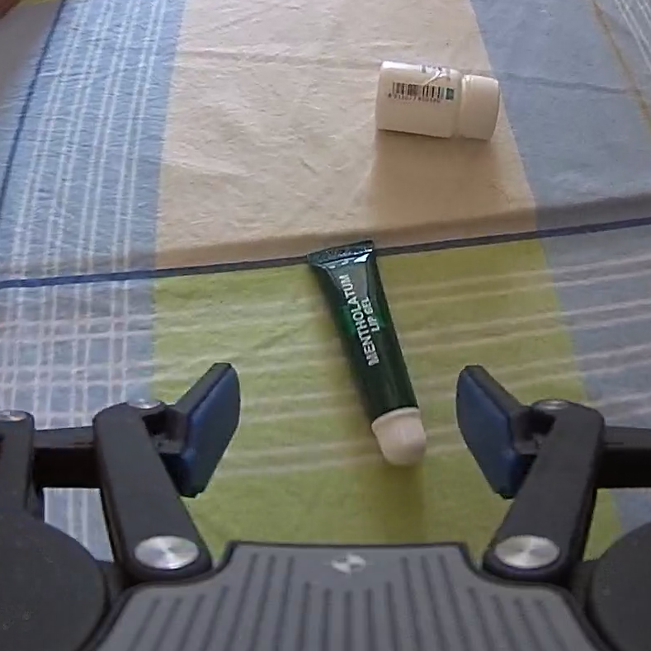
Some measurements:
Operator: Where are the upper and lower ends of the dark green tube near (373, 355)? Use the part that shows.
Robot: (337, 245) and (410, 465)
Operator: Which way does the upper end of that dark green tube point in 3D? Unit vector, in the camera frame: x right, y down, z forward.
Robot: (-0.25, -0.85, 0.46)
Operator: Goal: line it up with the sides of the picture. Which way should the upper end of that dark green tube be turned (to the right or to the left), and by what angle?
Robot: turn it 19 deg right
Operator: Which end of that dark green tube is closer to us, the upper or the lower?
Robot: lower
